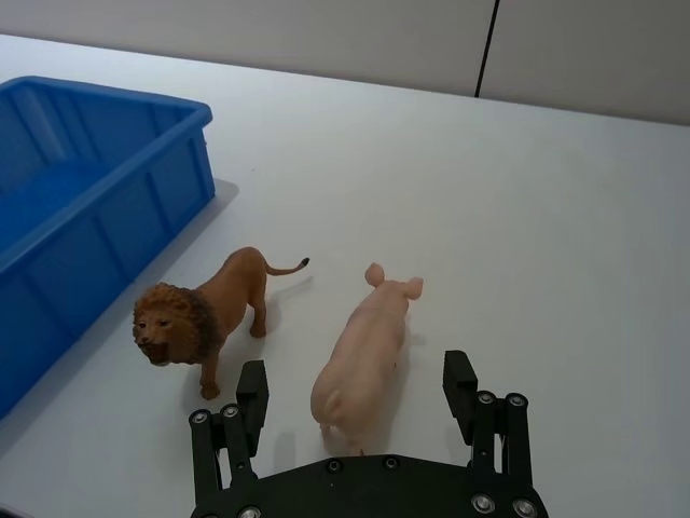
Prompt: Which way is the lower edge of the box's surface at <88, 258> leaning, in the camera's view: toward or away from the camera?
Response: away from the camera

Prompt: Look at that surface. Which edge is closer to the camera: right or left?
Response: the left edge

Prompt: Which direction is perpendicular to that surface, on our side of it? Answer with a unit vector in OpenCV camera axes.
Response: [0.95, 0.29, -0.15]

